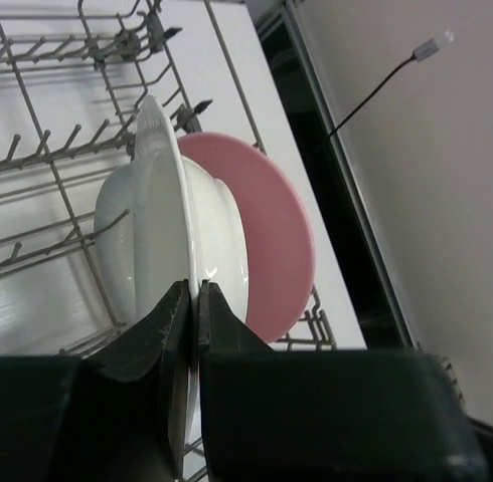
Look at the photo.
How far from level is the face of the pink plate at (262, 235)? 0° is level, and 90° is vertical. 73°.
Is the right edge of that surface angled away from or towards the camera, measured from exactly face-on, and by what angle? Towards the camera by 29°.
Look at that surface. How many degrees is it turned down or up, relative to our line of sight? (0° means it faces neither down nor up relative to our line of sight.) Down by 15°.
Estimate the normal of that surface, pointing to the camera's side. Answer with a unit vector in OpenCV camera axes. x=-0.51, y=0.24, z=-0.83
